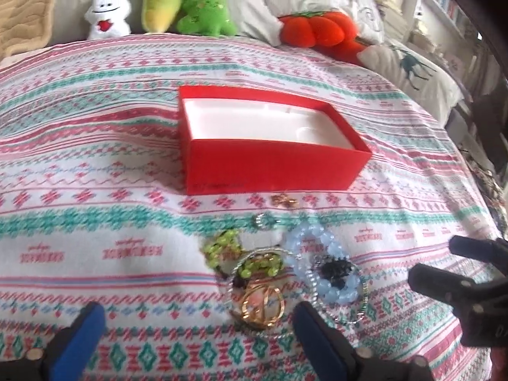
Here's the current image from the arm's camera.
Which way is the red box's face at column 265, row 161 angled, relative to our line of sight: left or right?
right
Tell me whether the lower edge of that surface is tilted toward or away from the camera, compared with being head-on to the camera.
away
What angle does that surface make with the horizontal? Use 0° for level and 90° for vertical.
87 degrees
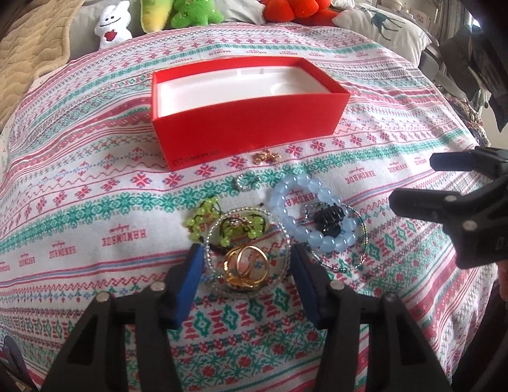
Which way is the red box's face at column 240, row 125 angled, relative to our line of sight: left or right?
right
